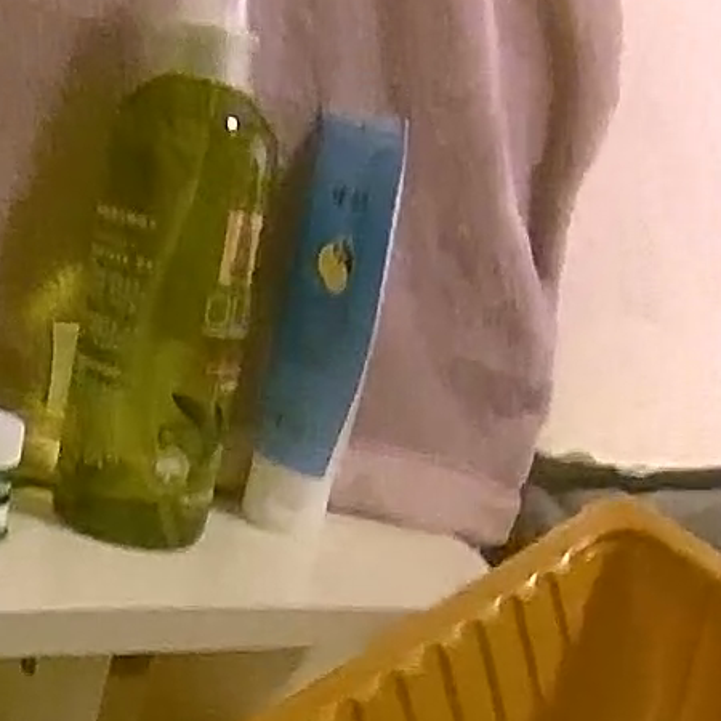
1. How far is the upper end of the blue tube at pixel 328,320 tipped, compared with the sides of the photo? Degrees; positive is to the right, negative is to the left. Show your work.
Ends: upper 371,112; lower 277,529
Result: 13
